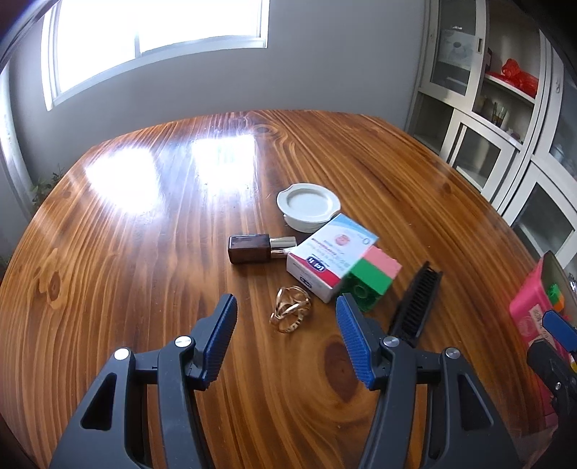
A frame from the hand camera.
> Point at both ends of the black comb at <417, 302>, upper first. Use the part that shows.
<433, 263> and <398, 340>
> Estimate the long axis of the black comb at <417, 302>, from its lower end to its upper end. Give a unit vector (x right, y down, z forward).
[0.67, -0.49, 0.55]
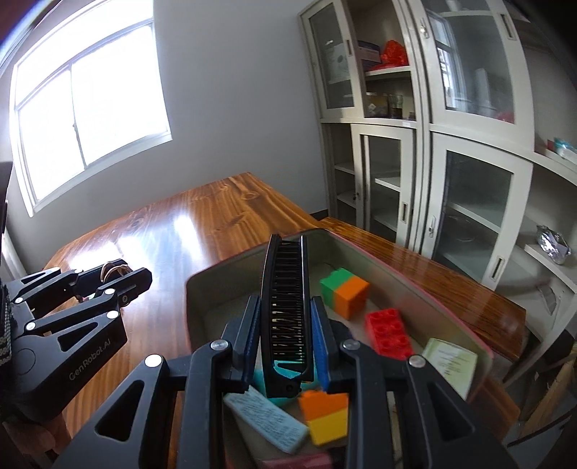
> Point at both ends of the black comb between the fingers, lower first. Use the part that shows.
<287, 397> and <285, 234>
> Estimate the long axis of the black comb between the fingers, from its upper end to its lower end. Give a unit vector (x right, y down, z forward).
[0.02, 0.72, -0.69]
